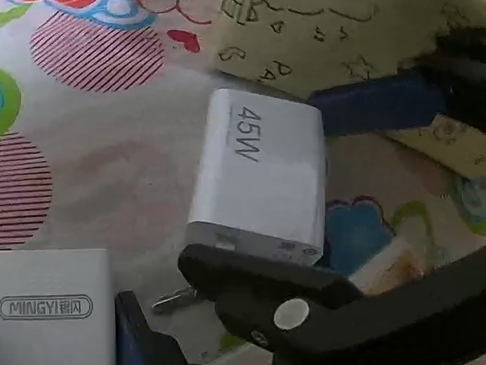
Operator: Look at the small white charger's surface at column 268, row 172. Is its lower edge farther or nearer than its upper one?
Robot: nearer
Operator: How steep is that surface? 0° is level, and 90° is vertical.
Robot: 9°
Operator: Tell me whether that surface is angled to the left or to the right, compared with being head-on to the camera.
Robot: right
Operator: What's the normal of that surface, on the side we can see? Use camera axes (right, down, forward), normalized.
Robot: (0.20, -0.48, -0.85)
